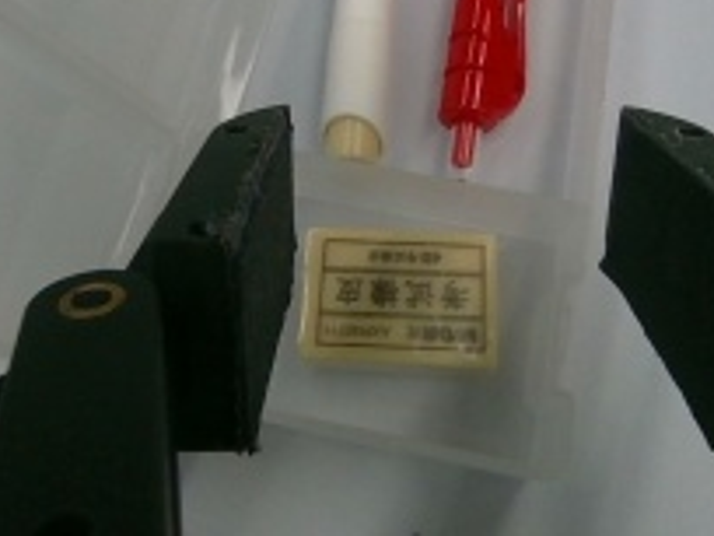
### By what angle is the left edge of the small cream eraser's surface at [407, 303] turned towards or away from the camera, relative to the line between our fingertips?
3° away from the camera

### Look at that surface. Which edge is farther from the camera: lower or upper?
The upper edge

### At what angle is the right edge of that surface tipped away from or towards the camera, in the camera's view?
1° towards the camera

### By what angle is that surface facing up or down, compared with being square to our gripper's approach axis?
43° up

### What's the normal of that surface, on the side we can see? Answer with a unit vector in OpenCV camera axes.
x=-0.08, y=-0.25, z=-0.96

